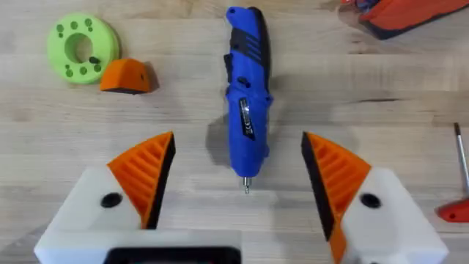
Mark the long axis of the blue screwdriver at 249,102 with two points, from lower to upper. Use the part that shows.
248,193 and 251,6
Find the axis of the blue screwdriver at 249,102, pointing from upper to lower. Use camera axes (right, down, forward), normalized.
[-0.01, 1.00, 0.05]
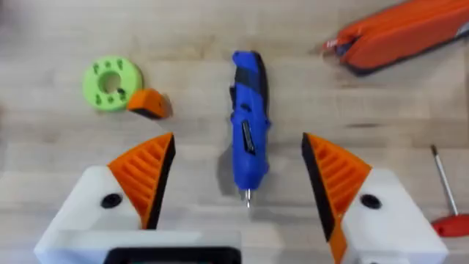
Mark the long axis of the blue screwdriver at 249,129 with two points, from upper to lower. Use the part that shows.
251,50 and 246,207
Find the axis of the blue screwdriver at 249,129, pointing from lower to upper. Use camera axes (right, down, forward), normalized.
[0.04, -0.99, 0.16]
